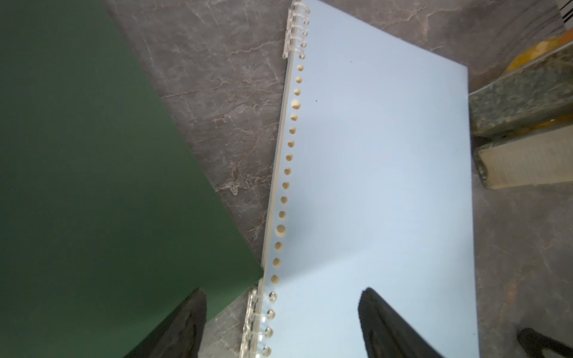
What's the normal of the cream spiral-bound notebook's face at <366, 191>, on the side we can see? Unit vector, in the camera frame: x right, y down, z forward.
x=0.25, y=-0.14, z=-0.96
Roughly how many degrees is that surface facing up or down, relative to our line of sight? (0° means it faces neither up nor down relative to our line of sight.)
6 deg up
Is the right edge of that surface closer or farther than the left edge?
farther
